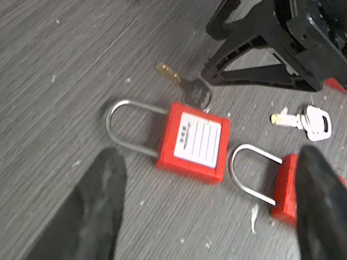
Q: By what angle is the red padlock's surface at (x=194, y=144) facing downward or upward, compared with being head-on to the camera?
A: Upward by 12°
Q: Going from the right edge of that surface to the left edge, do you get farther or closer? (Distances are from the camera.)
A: Closer
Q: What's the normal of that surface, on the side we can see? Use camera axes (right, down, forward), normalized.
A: x=0.23, y=-0.22, z=-0.95
